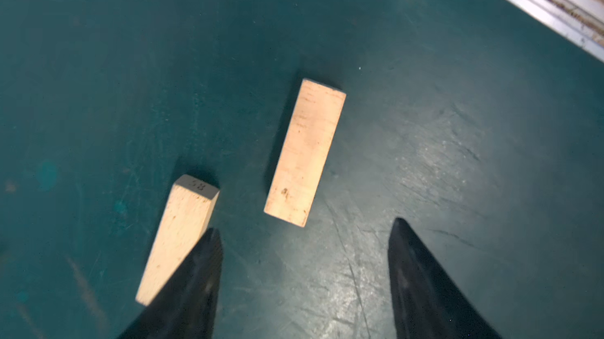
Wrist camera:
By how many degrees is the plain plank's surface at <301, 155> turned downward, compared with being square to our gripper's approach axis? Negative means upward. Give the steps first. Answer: Normal (right, down, forward): [-0.06, 0.34, -0.94]
Fingers: [-0.04, -0.68, 0.73]
Result: -23
